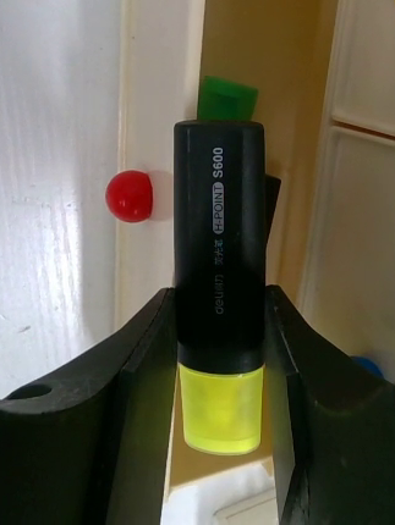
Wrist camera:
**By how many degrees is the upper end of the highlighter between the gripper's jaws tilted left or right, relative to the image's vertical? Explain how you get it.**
Ends: upper (220, 121); lower (224, 454)
Result: 1° left.

